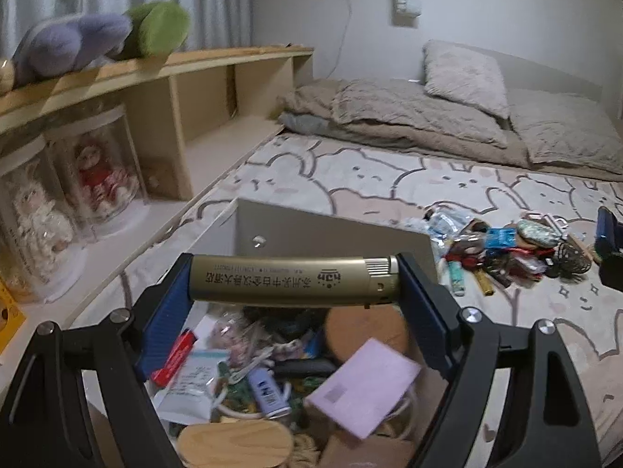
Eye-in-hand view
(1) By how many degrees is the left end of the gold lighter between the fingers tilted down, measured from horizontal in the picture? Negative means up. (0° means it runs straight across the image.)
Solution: 0
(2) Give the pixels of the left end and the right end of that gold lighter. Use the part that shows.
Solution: (189, 278) and (399, 278)
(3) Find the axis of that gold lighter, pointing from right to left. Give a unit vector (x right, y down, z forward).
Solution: [-1.00, 0.01, -0.02]
